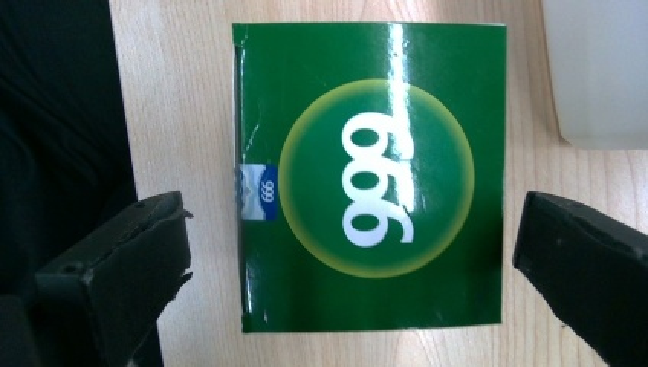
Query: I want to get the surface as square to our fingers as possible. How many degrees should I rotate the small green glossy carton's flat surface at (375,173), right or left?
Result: Turn it left by 2 degrees.
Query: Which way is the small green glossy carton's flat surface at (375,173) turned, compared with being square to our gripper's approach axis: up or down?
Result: Up.
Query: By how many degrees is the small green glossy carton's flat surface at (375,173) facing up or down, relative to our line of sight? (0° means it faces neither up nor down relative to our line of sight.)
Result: Down by 3 degrees.
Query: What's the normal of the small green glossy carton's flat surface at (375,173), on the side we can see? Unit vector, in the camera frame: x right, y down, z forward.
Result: x=0.04, y=0.07, z=-1.00
